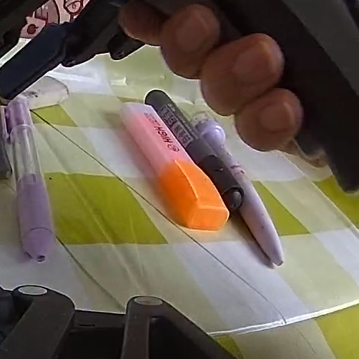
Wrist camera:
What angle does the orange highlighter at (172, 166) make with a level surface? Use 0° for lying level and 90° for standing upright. 3°.
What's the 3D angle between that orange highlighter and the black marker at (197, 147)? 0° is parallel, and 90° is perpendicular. 2°.
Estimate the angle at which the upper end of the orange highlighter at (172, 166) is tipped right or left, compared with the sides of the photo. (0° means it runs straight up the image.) 32° left.
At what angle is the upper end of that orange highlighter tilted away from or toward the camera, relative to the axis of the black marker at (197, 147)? 2° toward.
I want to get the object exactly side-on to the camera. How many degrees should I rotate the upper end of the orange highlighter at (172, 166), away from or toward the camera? Turn it 50° toward the camera.
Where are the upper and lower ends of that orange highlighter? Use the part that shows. (128, 101) and (212, 234)
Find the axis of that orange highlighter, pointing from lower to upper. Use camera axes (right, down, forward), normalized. x=-0.39, y=-0.57, z=0.73
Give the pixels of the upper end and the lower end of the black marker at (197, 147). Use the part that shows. (150, 91) and (241, 205)
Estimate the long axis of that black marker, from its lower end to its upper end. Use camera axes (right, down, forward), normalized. x=-0.40, y=-0.53, z=0.75
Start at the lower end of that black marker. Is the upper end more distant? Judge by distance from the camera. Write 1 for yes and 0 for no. 1
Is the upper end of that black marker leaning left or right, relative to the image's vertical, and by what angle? 39° left.
